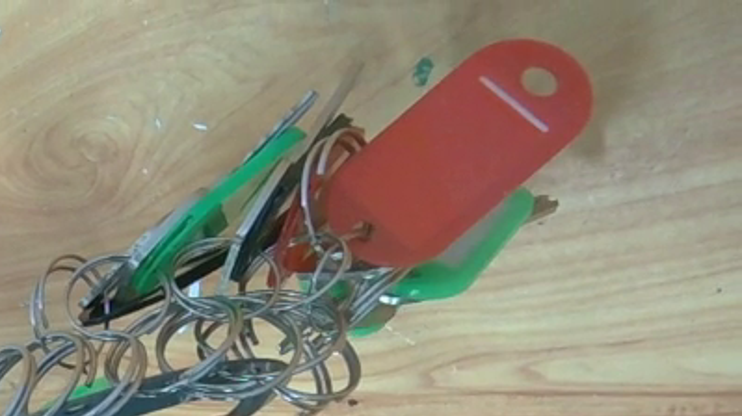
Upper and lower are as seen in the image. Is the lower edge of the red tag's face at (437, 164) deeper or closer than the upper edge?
Closer.
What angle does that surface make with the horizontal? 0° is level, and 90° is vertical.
54°.
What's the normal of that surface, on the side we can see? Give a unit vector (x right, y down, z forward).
(0.23, -0.30, -0.93)
